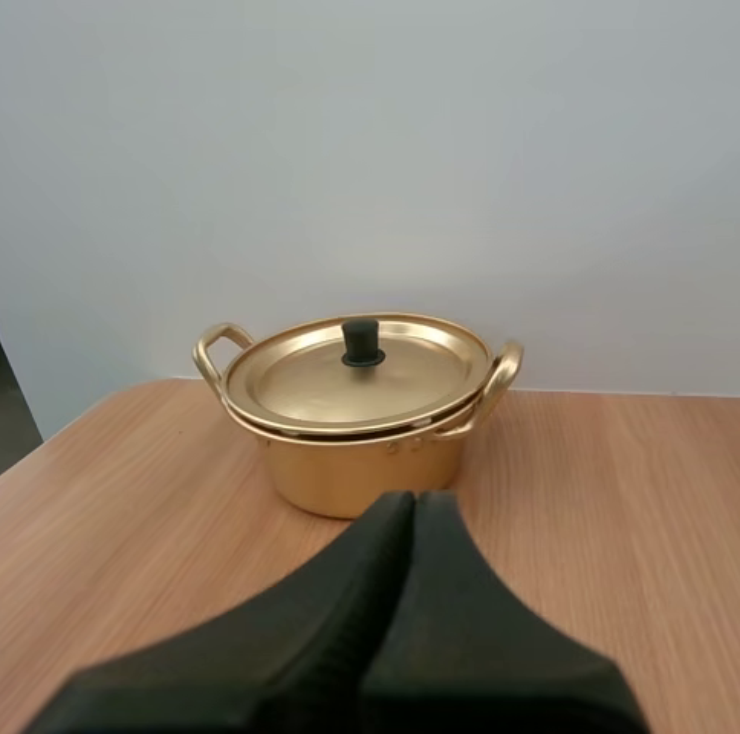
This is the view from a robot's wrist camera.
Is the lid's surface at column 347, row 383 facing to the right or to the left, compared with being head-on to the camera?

To the left

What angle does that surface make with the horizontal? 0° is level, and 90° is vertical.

3°

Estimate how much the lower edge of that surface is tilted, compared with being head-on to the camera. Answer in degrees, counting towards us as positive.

61

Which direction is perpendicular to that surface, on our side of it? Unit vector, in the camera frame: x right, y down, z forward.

(-0.12, -0.88, -0.46)

